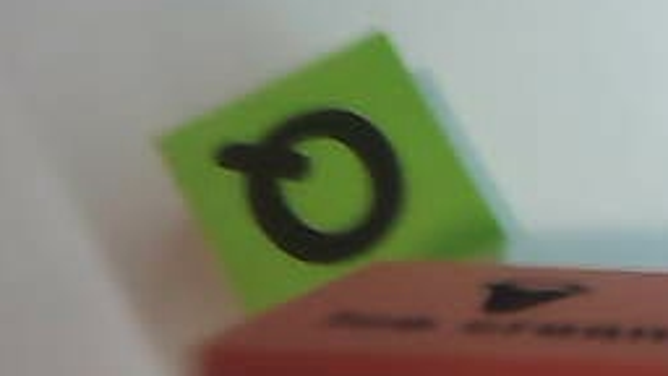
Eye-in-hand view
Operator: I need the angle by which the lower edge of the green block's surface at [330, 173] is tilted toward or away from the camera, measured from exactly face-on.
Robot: toward by 12 degrees
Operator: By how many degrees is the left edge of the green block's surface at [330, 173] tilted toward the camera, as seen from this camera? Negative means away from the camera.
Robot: -7
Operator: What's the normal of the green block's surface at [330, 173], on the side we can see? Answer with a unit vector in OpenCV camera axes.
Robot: [-0.11, -0.20, -0.97]
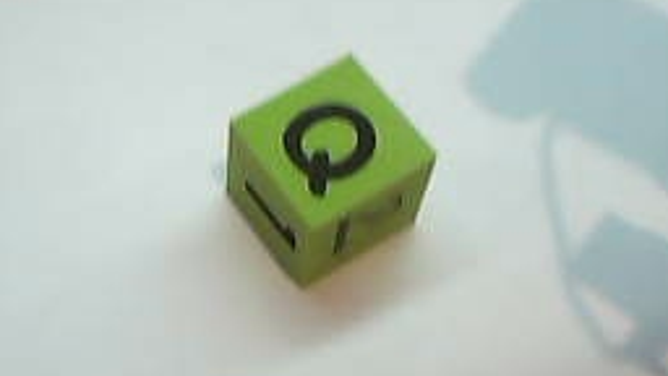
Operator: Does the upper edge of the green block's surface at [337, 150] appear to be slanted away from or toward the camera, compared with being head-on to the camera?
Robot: away
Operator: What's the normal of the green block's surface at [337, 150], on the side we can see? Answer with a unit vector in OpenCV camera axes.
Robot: [0.08, -0.45, -0.89]
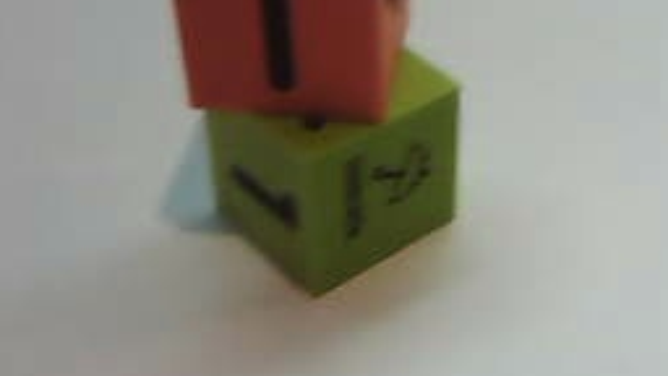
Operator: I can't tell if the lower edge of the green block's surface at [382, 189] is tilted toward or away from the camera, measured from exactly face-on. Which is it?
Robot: away
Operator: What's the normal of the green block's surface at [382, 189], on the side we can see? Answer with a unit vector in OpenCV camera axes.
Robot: [0.58, 0.51, -0.64]
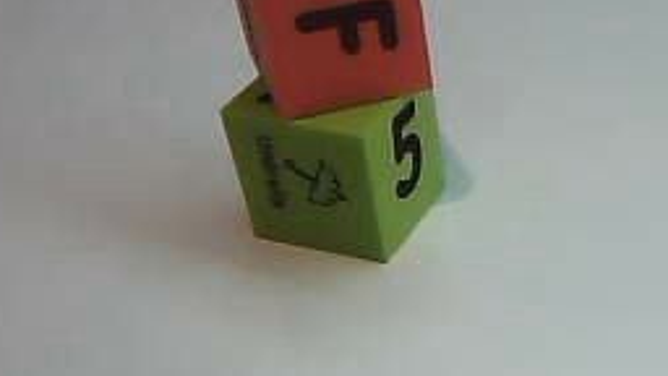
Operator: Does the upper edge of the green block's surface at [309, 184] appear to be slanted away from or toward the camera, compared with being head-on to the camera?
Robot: toward
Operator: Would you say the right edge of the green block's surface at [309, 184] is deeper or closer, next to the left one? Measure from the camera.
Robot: closer
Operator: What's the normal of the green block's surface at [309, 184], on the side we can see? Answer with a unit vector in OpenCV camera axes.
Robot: [-0.44, 0.54, -0.72]
